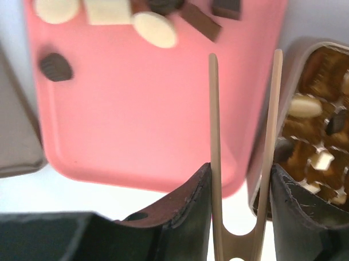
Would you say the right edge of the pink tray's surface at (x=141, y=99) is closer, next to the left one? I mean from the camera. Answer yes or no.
Yes.
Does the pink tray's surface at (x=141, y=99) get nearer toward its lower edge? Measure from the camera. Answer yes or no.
No.
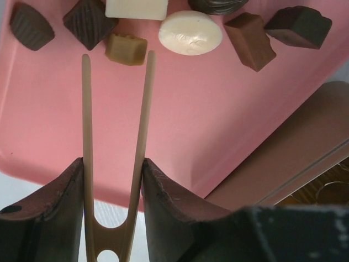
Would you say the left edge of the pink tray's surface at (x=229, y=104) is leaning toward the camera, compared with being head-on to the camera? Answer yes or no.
Yes.
